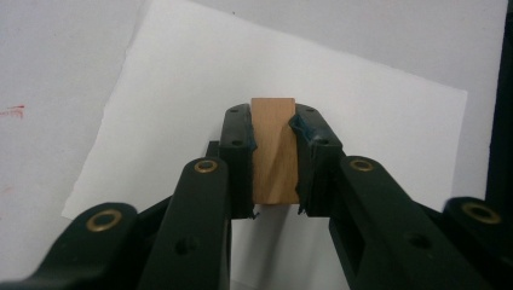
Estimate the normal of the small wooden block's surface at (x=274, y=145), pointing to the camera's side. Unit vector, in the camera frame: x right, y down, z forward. x=0.08, y=-0.21, z=-0.98
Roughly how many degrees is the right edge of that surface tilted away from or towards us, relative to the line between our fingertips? 4 degrees away from us
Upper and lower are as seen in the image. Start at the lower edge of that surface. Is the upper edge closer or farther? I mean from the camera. farther
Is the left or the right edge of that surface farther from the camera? the right edge
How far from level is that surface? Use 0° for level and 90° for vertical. 3 degrees
